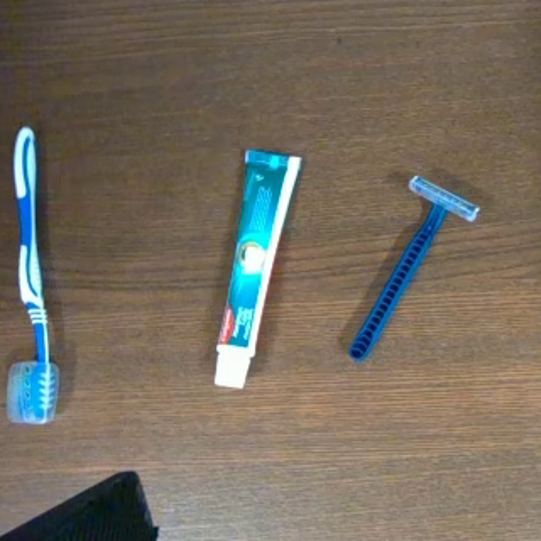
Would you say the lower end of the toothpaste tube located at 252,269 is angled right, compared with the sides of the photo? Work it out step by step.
Ends: lower 228,387; upper 276,151
Result: no
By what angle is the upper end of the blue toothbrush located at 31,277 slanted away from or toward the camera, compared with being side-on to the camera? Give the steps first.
Ends: upper 22,126; lower 41,423
Axis, lower to upper (right, down, forward): (-0.12, -0.96, 0.25)
Result: away by 16°
